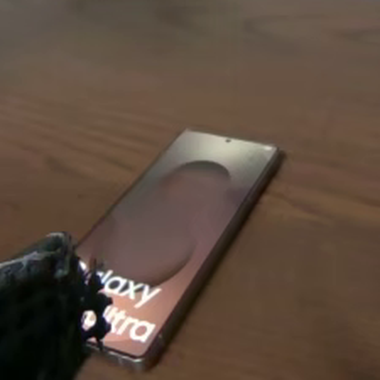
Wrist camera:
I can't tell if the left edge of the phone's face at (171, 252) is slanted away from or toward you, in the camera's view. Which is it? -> away from me
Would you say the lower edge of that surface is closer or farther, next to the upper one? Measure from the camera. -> closer
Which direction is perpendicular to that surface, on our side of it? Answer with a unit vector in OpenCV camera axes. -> x=-0.22, y=-0.74, z=-0.63
